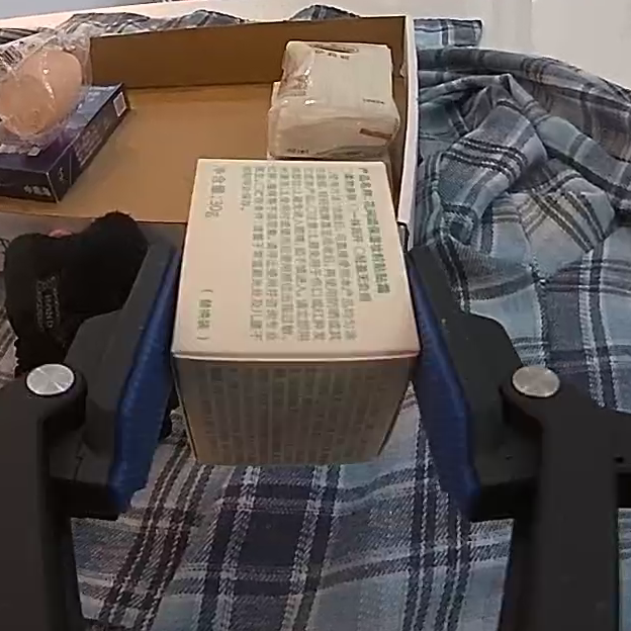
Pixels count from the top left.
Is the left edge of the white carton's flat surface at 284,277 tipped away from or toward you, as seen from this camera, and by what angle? 1 degree toward
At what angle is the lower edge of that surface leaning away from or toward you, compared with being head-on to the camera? 39 degrees toward
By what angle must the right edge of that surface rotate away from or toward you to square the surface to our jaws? 0 degrees
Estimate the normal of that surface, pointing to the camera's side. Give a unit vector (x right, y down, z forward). (0.04, -0.58, -0.82)
